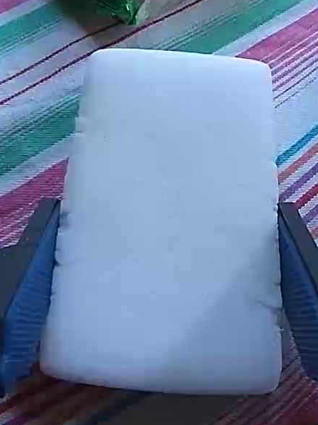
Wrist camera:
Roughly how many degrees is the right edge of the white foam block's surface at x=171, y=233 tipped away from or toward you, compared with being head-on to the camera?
4 degrees away
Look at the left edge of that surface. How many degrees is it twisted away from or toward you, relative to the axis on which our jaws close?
2 degrees toward
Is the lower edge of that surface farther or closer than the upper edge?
closer
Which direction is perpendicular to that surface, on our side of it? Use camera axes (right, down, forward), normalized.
(0.04, -0.36, -0.93)
